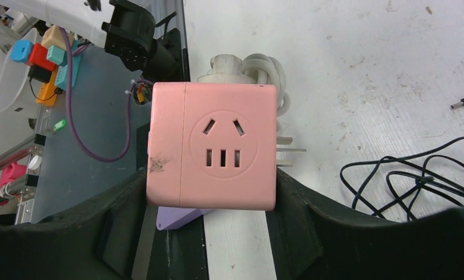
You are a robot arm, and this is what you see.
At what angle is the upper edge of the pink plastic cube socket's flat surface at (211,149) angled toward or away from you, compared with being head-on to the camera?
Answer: away from me by 5°
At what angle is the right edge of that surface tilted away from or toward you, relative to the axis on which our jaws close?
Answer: toward me by 1°
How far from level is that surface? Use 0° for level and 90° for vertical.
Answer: 34°
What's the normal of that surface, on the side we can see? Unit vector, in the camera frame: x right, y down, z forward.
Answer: (0.06, -0.13, -0.99)
